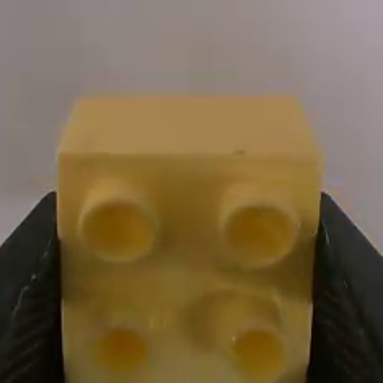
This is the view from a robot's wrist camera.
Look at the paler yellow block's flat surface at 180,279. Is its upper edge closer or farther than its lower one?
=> closer
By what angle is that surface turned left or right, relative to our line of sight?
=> 0°
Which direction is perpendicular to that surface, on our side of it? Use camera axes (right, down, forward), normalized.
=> x=0.01, y=0.33, z=-0.94
